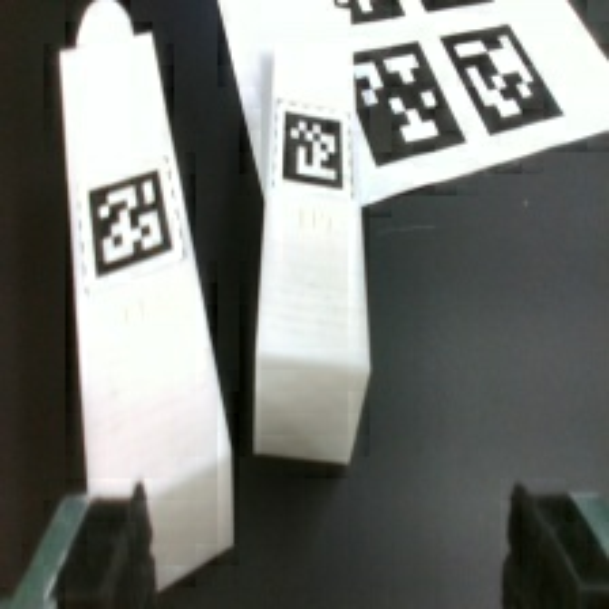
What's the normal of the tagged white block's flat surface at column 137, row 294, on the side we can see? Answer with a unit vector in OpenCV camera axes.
[0.09, -0.63, -0.77]

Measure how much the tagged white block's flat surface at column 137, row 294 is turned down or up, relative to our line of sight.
41 degrees up

